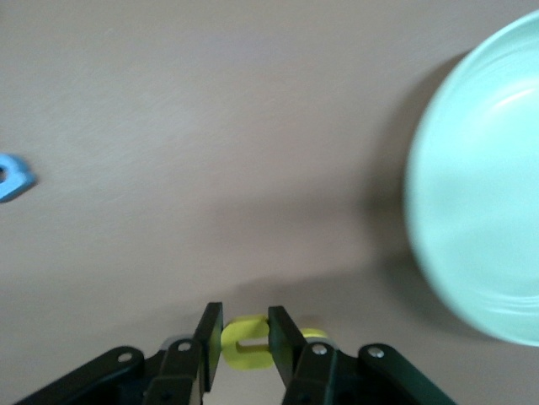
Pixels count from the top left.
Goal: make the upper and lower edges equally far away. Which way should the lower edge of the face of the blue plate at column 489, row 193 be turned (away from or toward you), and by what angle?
Turn it toward me by 5 deg.
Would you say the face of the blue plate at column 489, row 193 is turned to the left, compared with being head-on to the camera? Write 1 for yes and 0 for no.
0
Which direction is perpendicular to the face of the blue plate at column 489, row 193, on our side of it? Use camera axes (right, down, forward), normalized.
x=0.09, y=0.09, z=-0.99
